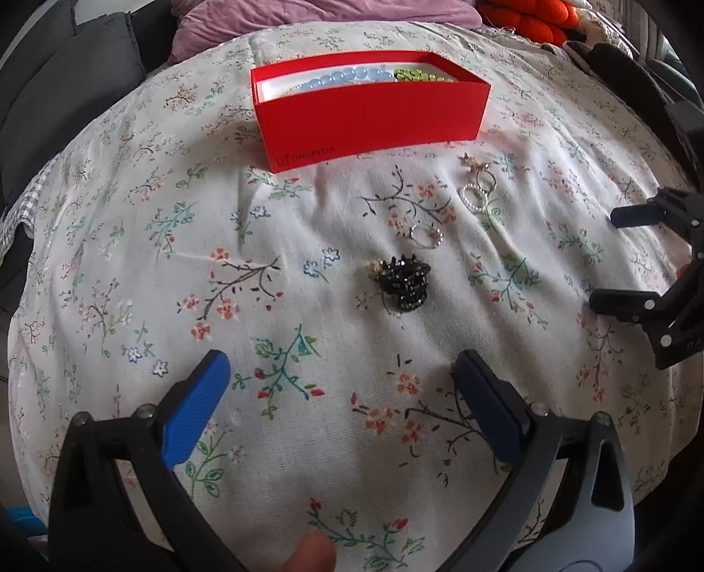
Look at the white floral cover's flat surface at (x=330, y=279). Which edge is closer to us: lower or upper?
lower
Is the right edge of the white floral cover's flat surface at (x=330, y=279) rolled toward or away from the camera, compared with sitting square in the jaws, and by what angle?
3° toward
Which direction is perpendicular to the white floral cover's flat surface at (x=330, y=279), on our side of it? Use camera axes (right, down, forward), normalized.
(-0.01, -0.45, -0.89)
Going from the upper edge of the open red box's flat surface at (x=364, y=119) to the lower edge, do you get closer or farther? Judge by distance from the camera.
farther
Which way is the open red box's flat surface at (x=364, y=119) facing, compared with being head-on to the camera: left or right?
right
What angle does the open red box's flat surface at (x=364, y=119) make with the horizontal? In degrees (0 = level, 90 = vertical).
89°
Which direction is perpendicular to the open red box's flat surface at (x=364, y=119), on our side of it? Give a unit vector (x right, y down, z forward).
(0.30, 0.84, -0.45)
